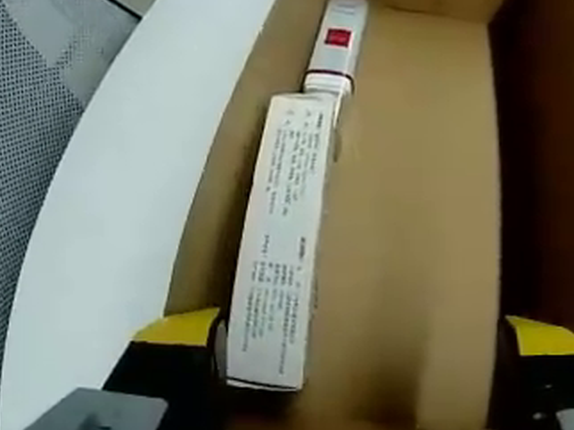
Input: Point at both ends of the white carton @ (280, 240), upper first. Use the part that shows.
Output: (302, 91) and (265, 389)
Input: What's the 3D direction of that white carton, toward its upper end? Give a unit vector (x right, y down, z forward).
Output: x=0.13, y=-0.94, z=0.32
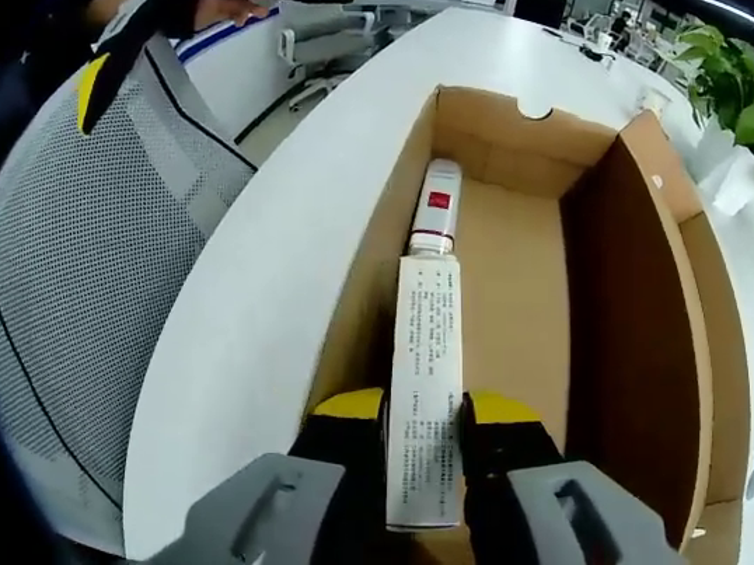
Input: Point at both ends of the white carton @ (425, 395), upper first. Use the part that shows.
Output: (429, 255) and (422, 531)
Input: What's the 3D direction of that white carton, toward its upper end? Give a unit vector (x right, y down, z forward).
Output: x=0.12, y=-0.85, z=0.51
